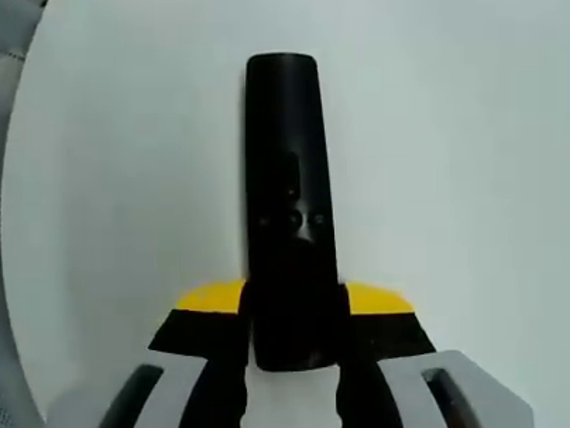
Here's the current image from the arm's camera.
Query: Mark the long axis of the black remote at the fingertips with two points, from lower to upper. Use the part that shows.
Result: column 299, row 370 and column 284, row 53
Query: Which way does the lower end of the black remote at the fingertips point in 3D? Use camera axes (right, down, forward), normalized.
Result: [0.04, 0.99, -0.15]
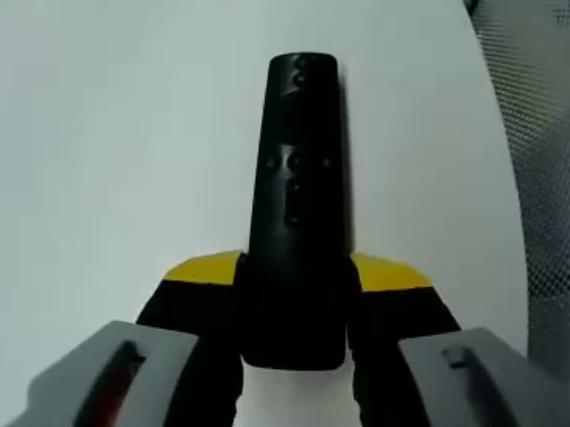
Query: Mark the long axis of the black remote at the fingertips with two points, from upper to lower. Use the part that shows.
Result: column 303, row 53 and column 291, row 369
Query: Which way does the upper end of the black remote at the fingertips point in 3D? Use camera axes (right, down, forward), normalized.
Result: [0.05, -0.97, 0.26]
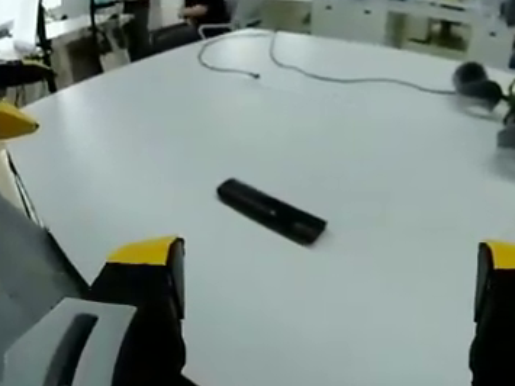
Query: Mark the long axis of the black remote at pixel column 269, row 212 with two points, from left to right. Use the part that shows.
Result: column 220, row 184 and column 321, row 236
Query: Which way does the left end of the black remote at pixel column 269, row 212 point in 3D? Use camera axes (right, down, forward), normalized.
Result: [-0.76, -0.39, 0.52]
